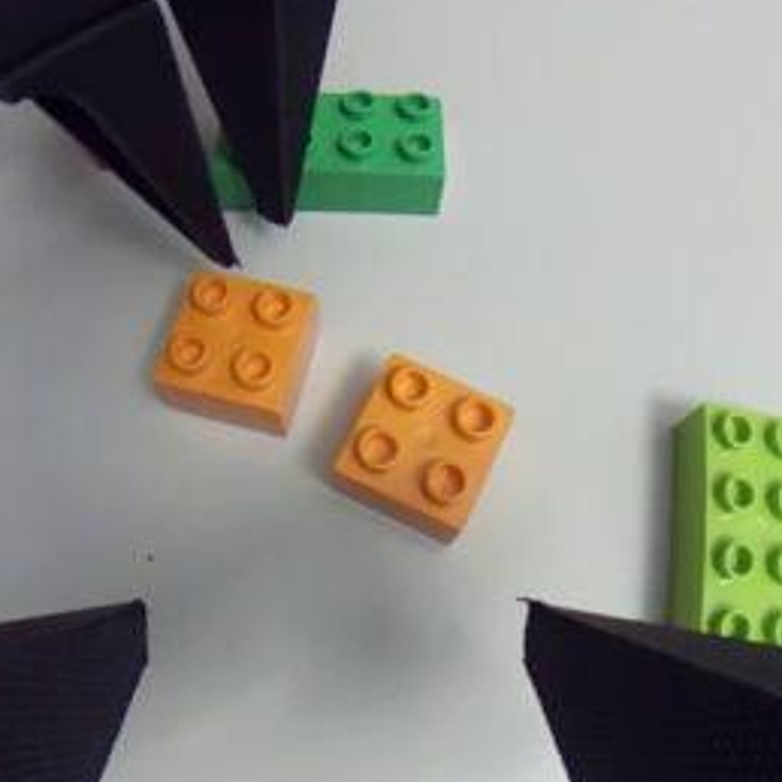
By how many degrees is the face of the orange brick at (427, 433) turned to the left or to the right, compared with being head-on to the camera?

to the right by 6°

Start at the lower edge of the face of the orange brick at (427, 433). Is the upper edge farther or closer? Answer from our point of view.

farther

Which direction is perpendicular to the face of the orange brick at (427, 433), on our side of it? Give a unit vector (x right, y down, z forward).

x=0.04, y=-0.36, z=-0.93

